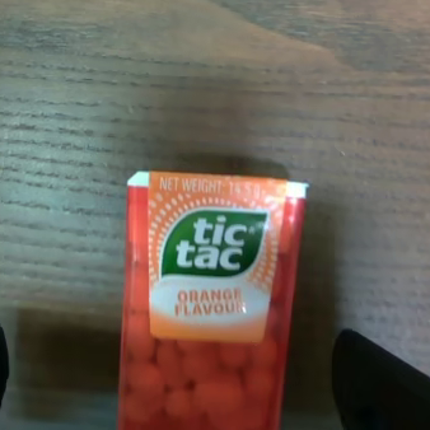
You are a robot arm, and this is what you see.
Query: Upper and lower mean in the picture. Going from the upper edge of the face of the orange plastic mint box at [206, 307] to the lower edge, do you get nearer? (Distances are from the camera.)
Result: No
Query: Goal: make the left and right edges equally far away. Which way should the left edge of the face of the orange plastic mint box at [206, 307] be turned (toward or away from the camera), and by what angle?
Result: Turn it 5° away from the camera
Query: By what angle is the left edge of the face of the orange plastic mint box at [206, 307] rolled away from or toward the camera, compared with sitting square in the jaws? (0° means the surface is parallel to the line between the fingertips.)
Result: 2° toward
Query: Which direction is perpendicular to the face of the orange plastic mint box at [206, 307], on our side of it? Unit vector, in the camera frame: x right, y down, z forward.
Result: [0.11, 0.12, -0.99]
